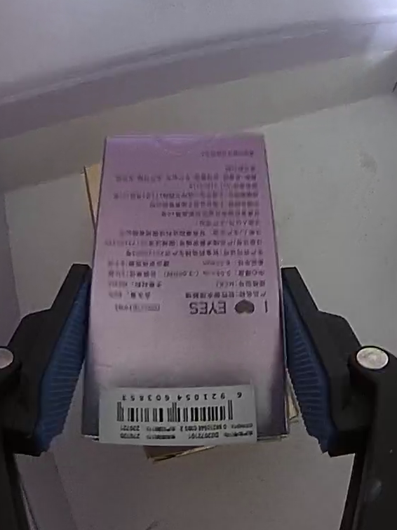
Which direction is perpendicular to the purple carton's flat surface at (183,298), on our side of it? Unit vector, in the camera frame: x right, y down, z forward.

(0.04, -0.35, -0.94)

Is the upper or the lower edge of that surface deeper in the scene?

The upper edge.

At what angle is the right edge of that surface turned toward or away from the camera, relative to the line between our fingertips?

1 deg toward the camera.

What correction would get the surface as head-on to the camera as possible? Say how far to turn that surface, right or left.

Turn it 1 deg left.

